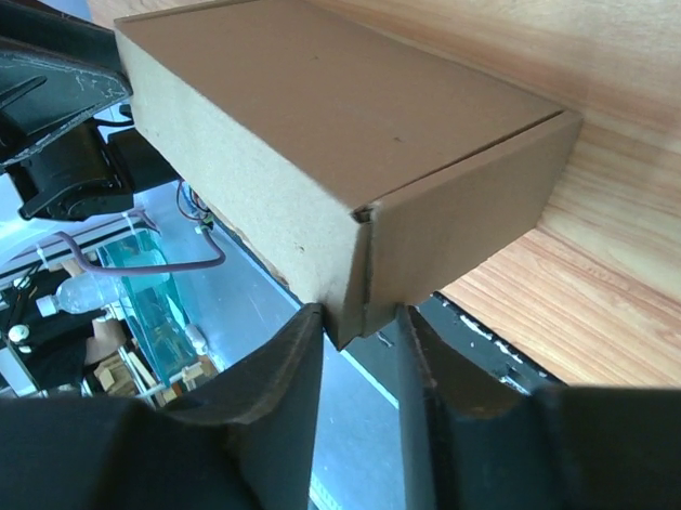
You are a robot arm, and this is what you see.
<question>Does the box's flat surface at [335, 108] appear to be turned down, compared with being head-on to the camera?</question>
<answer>No.</answer>
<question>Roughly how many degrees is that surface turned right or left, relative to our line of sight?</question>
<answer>1° left.</answer>
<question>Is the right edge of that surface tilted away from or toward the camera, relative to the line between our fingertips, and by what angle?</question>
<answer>2° away from the camera.</answer>
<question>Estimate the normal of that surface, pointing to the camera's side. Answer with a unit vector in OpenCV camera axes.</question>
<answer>x=0.00, y=-0.72, z=-0.69</answer>
